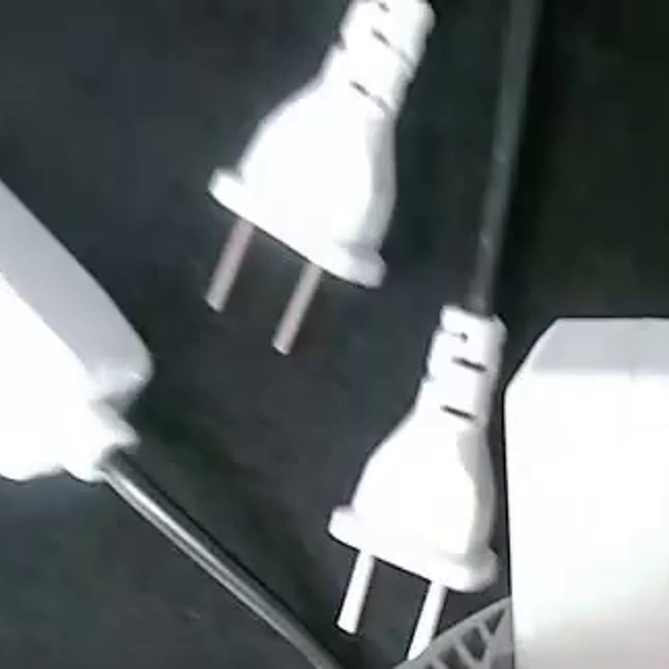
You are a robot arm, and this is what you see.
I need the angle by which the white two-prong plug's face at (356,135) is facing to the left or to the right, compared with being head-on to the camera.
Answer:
5° to the left.
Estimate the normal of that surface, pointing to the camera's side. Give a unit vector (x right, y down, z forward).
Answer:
x=-0.11, y=0.01, z=-0.99
